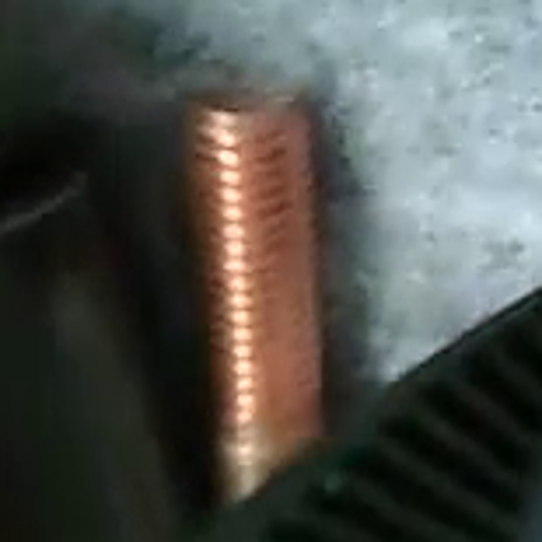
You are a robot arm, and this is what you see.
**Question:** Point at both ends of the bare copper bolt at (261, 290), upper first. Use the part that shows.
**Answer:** (249, 94) and (272, 493)

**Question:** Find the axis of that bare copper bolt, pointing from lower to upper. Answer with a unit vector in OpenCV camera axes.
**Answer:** (-0.07, -0.88, -0.47)

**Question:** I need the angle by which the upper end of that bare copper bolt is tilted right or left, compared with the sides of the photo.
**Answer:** 3 degrees left

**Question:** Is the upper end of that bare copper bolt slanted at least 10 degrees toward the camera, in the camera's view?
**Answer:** yes

